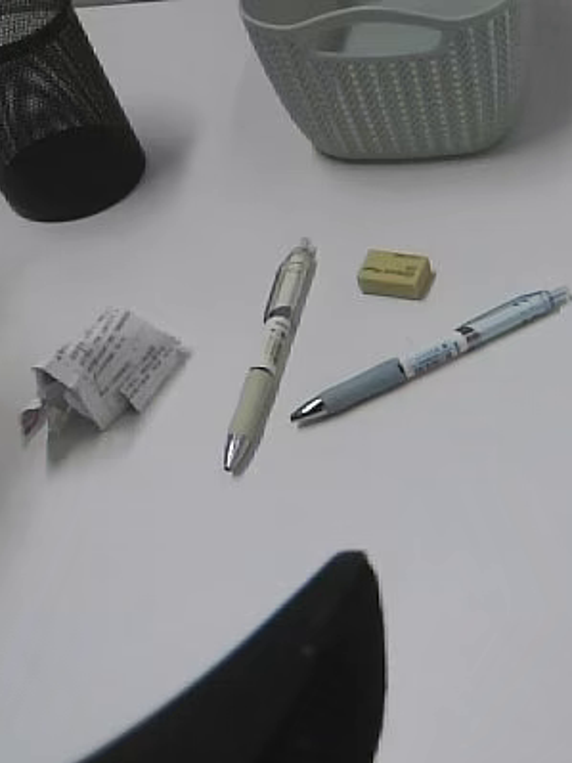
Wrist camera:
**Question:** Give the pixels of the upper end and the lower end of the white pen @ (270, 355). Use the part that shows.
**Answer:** (307, 239) and (233, 473)

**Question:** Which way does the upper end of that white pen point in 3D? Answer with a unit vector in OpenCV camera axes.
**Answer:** [0.22, -0.77, 0.60]

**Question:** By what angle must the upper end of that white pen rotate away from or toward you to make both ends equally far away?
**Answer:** Turn it toward me by 39 deg

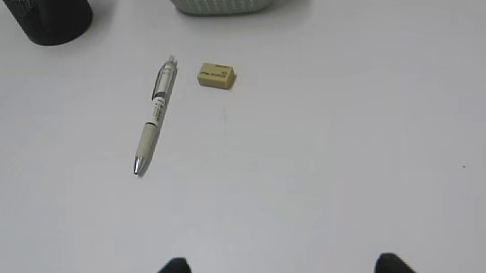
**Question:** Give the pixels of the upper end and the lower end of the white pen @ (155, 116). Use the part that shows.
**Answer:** (173, 56) and (138, 175)

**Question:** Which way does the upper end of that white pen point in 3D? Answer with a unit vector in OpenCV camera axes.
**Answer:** [0.13, -0.78, 0.61]

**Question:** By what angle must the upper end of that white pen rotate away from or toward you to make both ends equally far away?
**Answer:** Turn it toward me by 38 deg

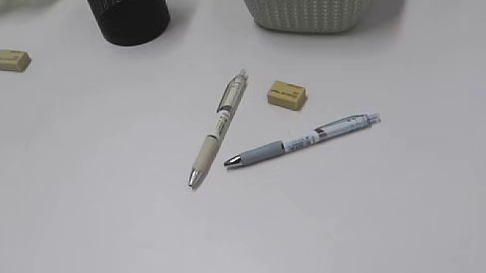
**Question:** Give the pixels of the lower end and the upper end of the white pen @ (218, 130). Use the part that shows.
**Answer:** (192, 188) and (244, 70)

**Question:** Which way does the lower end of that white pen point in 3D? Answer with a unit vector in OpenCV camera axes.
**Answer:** [-0.30, 0.73, -0.62]

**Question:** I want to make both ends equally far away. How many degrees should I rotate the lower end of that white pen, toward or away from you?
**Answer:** Turn it away from me by 39 deg

